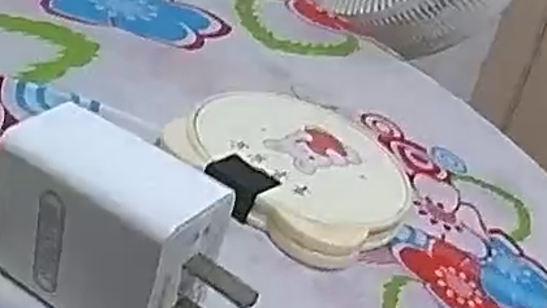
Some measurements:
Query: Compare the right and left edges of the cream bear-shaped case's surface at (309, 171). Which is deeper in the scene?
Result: the right edge
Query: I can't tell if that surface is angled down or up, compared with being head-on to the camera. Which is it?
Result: up
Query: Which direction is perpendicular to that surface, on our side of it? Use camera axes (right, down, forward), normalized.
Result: (0.28, -0.83, -0.49)
